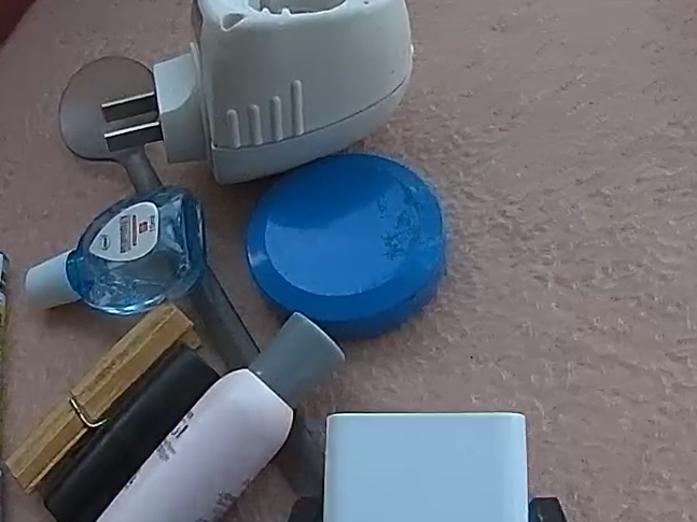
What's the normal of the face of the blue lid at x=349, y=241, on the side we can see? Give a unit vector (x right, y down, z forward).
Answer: [-0.11, -0.49, -0.87]
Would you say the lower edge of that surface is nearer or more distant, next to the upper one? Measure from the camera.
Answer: Nearer
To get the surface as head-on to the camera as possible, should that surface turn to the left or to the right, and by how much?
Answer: Turn it to the right by 7°
